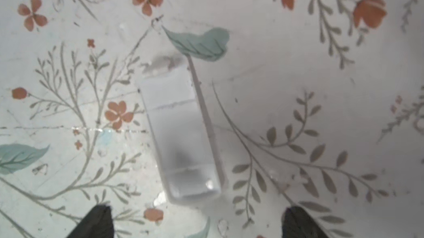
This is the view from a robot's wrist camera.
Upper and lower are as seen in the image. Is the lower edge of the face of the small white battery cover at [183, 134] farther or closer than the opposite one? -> Farther
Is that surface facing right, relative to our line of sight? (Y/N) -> N
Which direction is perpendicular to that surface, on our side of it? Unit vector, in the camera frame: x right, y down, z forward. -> [-0.09, 0.29, -0.95]
